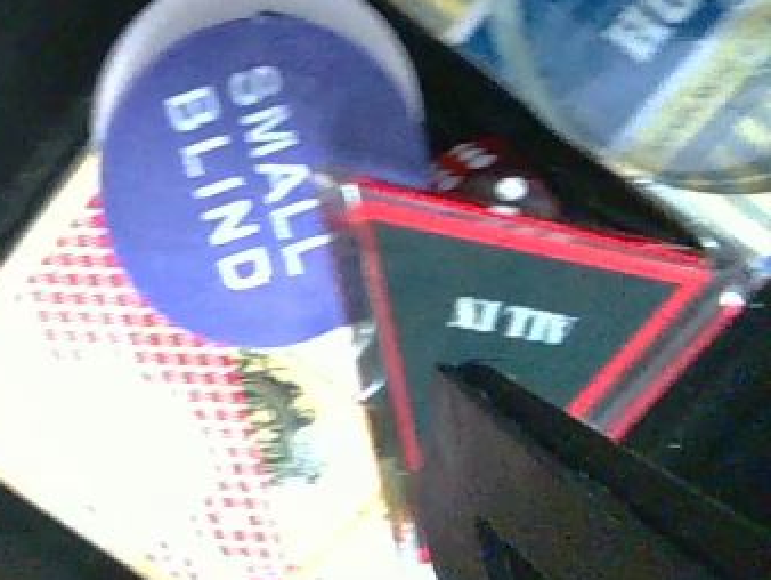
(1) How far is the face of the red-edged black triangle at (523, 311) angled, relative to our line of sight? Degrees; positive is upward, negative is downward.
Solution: -33
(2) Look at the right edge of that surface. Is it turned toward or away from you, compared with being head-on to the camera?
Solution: away
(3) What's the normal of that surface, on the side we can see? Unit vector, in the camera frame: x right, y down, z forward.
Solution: x=0.31, y=0.48, z=-0.82
